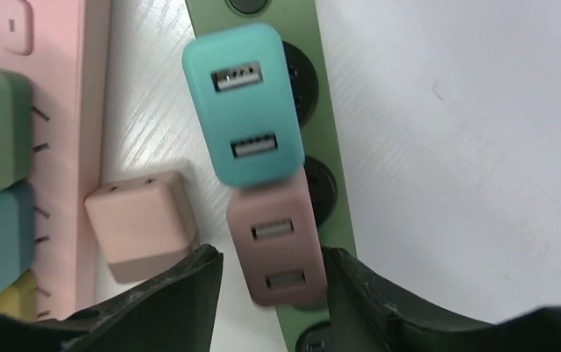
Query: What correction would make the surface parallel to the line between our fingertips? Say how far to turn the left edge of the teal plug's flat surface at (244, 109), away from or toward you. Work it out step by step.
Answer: Normal (right, down, forward): [0.06, 0.30, -0.95]
Line between the fingertips: [1.00, 0.01, 0.01]
Result: Turn it 3 deg away from me.
